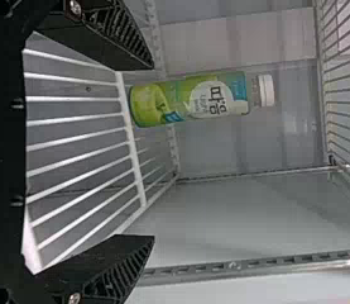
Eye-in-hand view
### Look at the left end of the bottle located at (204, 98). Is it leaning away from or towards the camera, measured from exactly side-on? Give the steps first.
Ends: left (130, 108); right (273, 88)
Axis, right to left (right, down, forward): x=-0.95, y=0.14, z=0.29
Result: away from the camera

